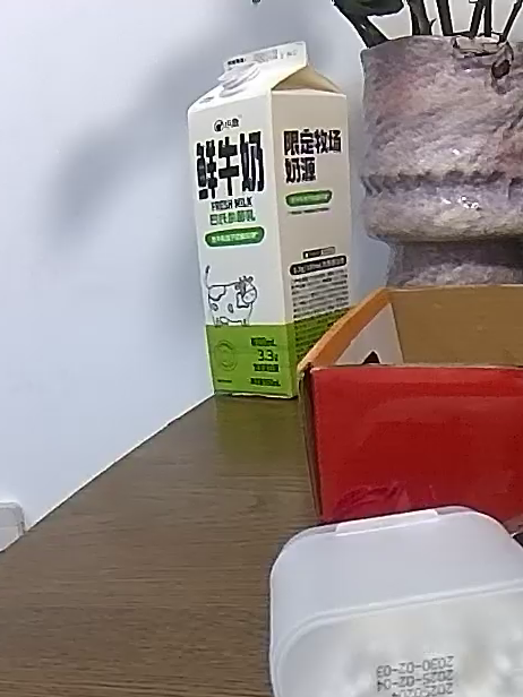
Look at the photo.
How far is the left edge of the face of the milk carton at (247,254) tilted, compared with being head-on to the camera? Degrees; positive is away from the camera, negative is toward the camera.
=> 41
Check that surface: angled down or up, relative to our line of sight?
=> down
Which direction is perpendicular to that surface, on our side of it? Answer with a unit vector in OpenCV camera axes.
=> x=-0.64, y=0.21, z=-0.74
